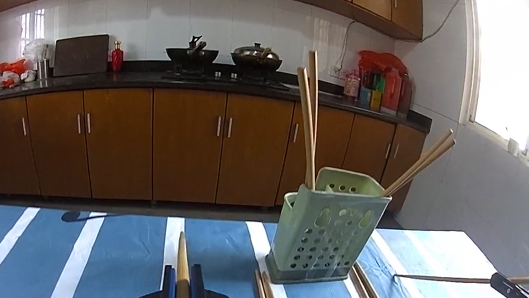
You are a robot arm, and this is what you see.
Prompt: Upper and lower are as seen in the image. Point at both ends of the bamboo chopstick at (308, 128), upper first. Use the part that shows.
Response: (301, 67) and (310, 190)

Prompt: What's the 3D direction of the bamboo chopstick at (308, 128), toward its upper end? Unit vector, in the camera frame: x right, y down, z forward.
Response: (-0.14, -0.82, -0.55)

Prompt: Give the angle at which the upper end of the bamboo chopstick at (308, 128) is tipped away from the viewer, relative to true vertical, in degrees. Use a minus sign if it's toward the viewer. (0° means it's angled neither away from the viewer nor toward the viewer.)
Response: -20

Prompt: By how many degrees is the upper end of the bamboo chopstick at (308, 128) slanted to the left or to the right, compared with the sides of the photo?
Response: Left by 4 degrees.

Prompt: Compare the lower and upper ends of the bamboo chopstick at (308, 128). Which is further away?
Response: Lower.

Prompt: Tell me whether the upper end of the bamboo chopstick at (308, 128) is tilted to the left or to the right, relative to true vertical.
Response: Left.

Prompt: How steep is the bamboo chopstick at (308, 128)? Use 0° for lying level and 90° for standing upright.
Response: 65 degrees.

